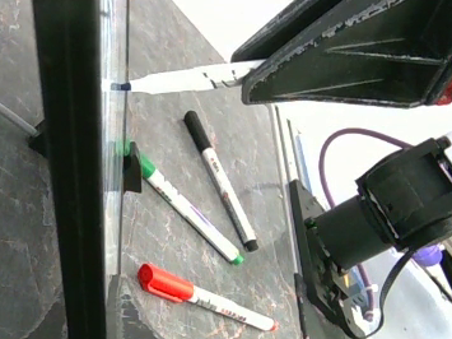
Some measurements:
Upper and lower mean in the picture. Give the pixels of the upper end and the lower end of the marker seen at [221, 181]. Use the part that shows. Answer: [187, 112] and [254, 250]
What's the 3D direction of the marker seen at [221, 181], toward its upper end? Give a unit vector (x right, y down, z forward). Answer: (-0.41, -0.83, 0.39)
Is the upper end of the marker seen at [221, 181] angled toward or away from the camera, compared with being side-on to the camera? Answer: away
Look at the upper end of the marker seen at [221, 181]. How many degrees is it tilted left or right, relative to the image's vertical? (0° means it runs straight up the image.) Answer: left by 26 deg
